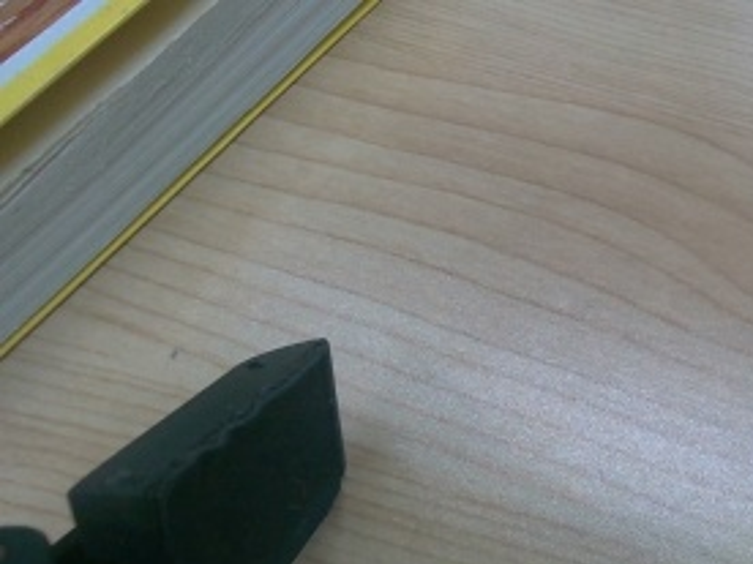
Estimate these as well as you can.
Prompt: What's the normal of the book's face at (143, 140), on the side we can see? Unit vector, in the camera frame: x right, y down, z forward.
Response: x=0.78, y=0.42, z=-0.47

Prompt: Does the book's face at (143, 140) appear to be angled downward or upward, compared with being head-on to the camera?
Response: down

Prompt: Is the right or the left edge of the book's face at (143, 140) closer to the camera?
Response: left

